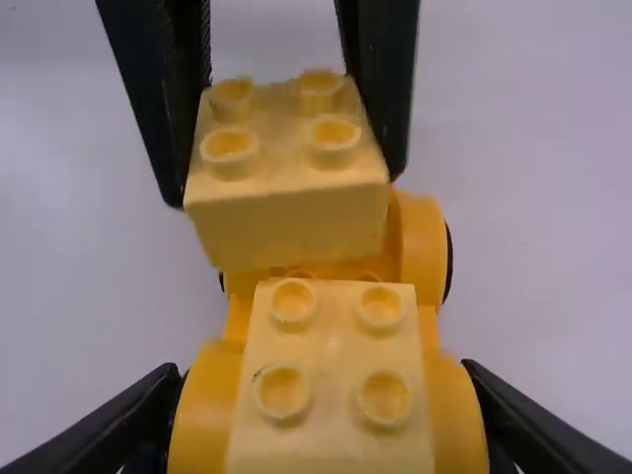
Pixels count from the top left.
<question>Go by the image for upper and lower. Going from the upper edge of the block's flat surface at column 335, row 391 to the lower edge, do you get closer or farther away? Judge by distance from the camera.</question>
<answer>Closer.</answer>
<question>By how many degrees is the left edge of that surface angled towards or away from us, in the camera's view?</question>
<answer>1 degree away.</answer>
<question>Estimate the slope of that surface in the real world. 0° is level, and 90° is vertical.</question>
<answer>4 degrees.</answer>
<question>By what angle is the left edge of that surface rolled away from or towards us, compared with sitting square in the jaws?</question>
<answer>2 degrees away.</answer>
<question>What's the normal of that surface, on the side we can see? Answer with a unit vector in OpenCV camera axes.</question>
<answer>[-0.05, -0.62, -0.78]</answer>
